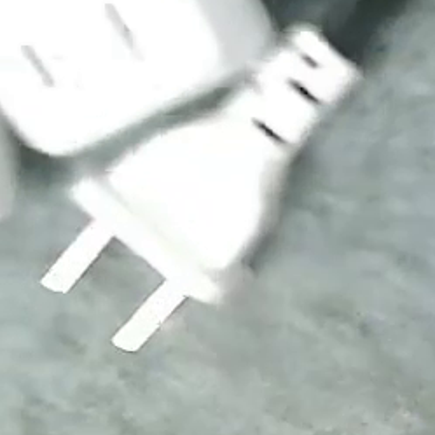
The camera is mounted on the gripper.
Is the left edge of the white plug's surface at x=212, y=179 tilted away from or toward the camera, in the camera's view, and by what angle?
away by 13°
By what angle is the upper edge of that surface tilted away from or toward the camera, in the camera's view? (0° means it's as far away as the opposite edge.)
toward by 3°
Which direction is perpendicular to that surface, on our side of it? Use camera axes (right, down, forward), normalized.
[-0.22, 0.10, -0.97]
